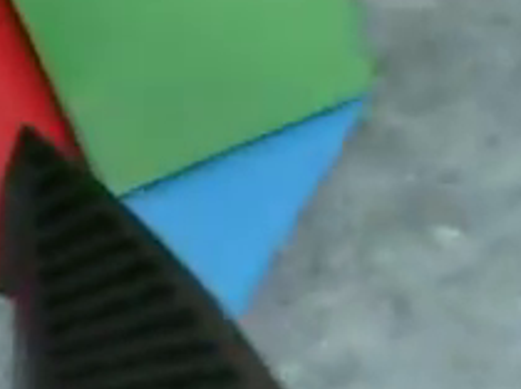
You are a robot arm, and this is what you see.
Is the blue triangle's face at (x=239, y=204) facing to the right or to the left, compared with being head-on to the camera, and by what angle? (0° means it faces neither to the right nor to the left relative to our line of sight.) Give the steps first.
Normal (right, down, forward): (0.29, 0.50, -0.81)
Result: to the right by 19 degrees
